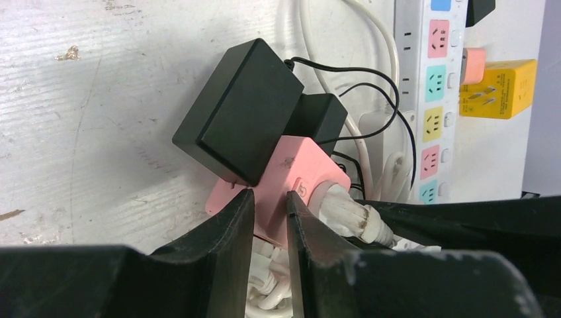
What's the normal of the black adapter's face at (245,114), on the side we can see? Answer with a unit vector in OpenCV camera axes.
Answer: (0.65, 0.03, -0.76)
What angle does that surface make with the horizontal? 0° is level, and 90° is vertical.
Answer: 12 degrees
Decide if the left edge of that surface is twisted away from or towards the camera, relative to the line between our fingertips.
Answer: Towards
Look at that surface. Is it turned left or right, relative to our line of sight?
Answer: Right
